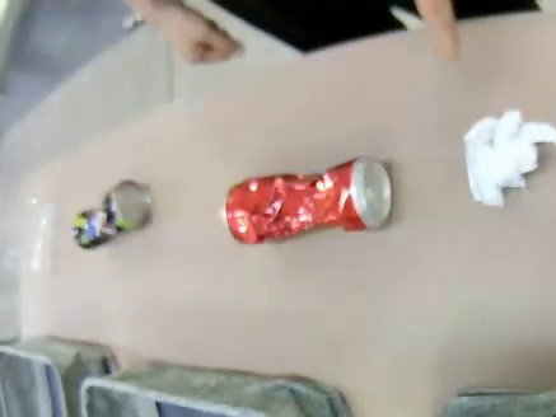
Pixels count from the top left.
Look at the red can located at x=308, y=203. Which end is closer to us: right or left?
the right end
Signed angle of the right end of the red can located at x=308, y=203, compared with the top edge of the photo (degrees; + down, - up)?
-8
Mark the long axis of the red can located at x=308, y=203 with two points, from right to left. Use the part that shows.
x=391, y=193 and x=226, y=216
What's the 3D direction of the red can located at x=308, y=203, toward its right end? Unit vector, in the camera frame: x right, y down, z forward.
x=0.78, y=-0.11, z=-0.62
